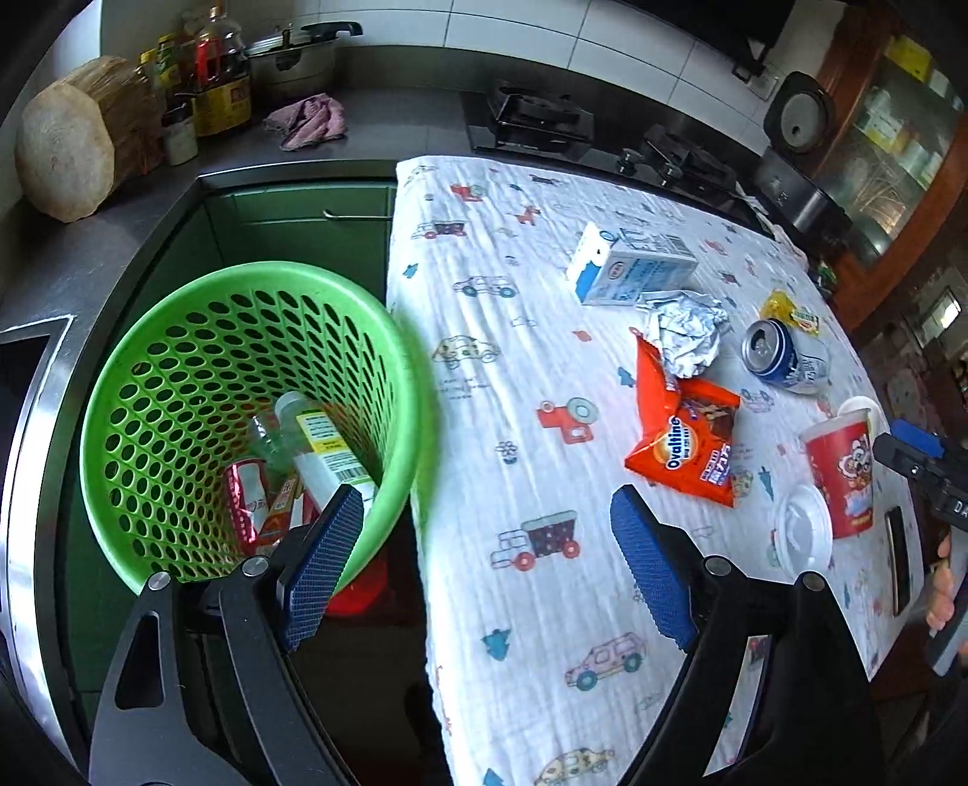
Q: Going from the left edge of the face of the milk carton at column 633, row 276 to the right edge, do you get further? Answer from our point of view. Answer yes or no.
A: Yes
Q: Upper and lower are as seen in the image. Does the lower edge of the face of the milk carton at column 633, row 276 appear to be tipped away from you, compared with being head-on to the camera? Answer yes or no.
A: Yes
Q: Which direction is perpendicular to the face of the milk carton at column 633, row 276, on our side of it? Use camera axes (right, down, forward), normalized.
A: [0.22, 0.86, -0.46]
